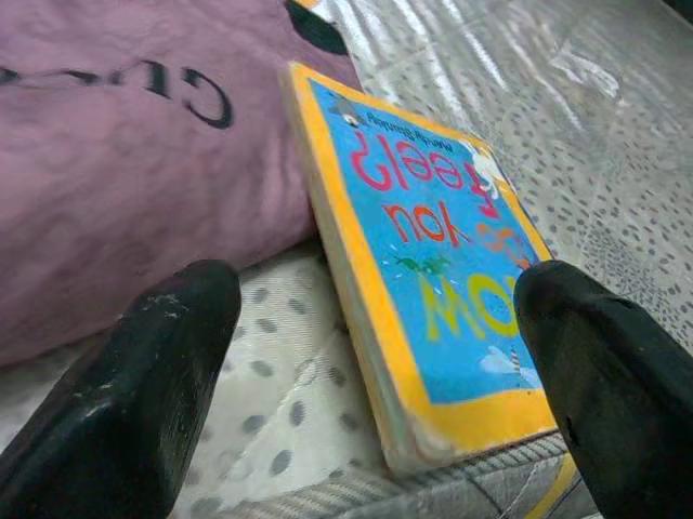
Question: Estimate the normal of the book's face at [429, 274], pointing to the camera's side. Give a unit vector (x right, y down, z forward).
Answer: x=0.55, y=-0.56, z=-0.62

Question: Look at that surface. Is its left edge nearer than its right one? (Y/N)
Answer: Y

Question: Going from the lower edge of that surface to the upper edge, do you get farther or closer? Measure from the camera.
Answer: Farther

